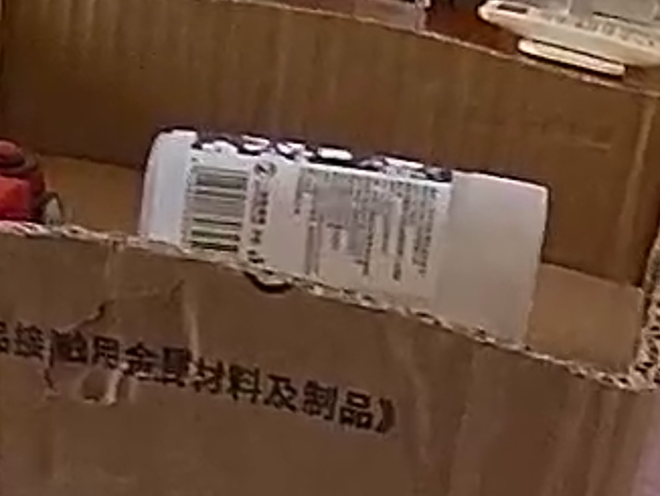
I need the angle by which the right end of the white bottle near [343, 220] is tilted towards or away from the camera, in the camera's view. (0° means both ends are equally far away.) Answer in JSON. {"direction": "towards", "degrees": 5}
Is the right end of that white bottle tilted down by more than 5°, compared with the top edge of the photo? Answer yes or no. yes
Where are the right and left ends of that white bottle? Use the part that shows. [541, 272] and [142, 179]
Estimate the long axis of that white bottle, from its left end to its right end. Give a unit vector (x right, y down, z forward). (0.97, 0.22, -0.08)
